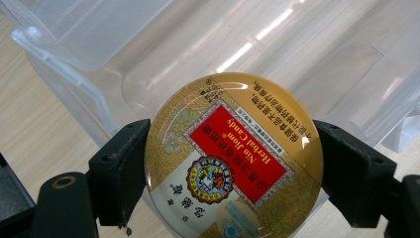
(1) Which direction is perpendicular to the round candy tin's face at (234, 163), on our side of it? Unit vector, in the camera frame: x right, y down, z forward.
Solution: x=-0.03, y=-0.07, z=-1.00
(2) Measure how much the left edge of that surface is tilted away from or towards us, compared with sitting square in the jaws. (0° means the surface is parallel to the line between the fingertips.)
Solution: 2 degrees away.
